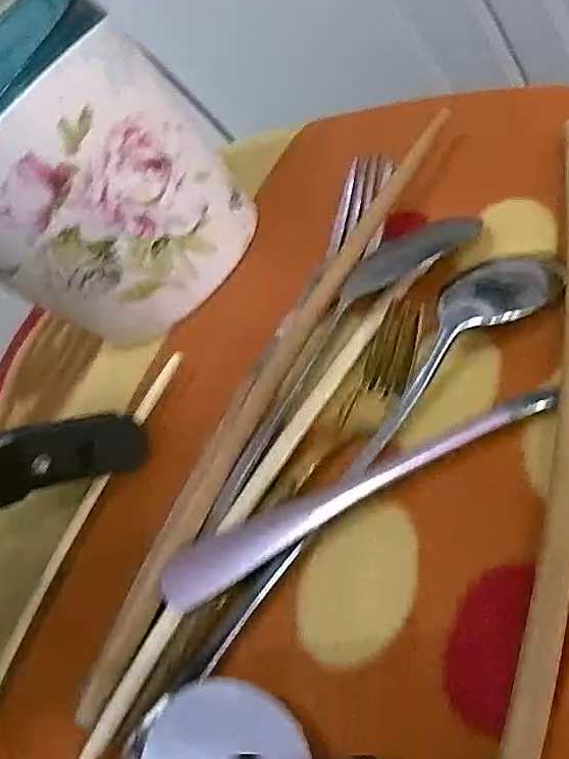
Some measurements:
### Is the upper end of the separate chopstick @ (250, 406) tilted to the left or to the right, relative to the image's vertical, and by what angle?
Right by 31°

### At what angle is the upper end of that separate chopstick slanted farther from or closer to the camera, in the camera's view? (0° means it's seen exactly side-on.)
Farther by 18°

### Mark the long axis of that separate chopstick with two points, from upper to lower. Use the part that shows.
(449, 112) and (77, 723)

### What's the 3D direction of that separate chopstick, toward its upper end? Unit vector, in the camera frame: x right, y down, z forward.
(0.49, -0.82, 0.29)

